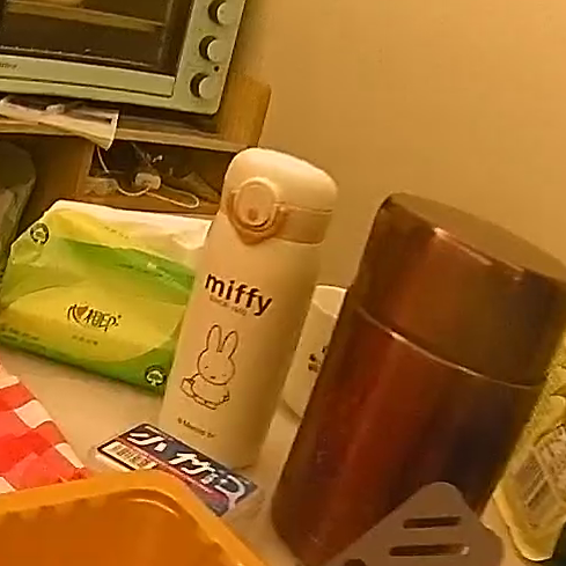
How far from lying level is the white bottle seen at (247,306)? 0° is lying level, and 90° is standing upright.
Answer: 89°
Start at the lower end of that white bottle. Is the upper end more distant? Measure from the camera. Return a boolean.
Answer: false
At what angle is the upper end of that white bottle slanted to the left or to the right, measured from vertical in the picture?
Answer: right by 16°
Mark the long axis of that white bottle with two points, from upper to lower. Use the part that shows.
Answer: (288,155) and (202,457)
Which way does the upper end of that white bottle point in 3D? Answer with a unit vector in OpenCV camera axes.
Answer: (0.29, -0.92, -0.28)
